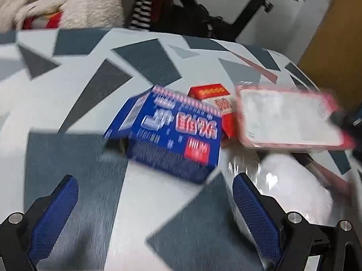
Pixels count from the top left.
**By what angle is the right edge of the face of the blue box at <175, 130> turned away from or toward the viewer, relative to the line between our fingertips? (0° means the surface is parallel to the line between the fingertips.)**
away from the viewer by 11 degrees

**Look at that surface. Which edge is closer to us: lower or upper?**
the lower edge

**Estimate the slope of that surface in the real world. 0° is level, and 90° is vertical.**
0 degrees

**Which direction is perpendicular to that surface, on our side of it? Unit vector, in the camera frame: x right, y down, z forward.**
(0.29, -0.60, -0.75)

